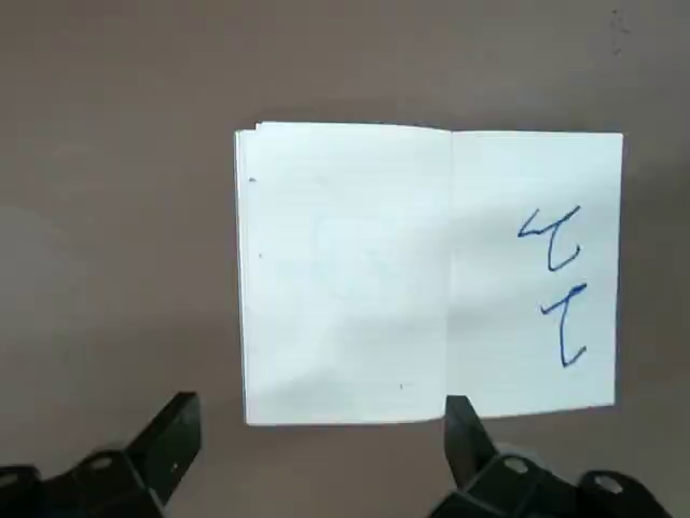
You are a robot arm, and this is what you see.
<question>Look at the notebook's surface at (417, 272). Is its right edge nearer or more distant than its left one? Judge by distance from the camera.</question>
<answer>More distant</answer>
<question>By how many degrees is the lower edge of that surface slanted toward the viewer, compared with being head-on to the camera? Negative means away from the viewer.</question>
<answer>-7</answer>
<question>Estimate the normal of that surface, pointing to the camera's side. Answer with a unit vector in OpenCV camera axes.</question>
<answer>[0.08, 0.08, -0.99]</answer>
